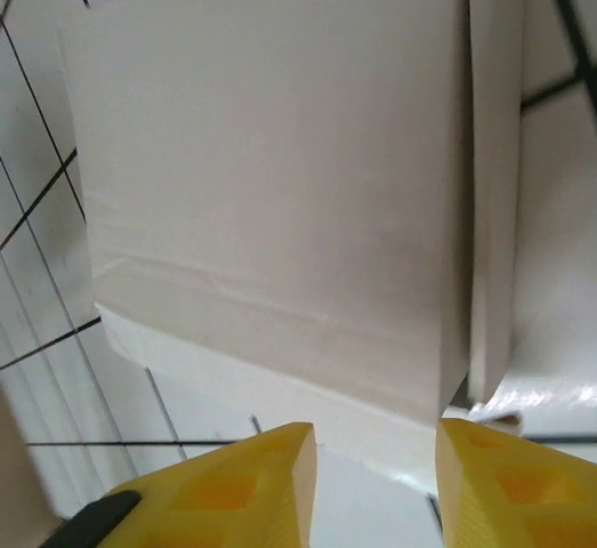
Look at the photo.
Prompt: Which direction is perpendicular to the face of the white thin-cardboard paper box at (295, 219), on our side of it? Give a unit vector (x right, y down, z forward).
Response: x=-0.71, y=0.18, z=-0.69

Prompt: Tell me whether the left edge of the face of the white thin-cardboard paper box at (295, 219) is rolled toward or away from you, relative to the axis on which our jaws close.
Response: Away

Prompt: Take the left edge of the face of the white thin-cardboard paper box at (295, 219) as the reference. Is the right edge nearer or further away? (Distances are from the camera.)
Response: Nearer

